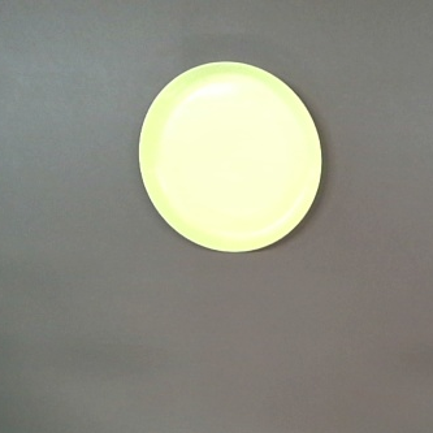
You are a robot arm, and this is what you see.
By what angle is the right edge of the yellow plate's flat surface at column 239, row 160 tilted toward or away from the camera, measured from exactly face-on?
10 degrees toward
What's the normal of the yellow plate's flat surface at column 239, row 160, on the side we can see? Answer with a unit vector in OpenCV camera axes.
(-0.21, 0.14, -0.97)
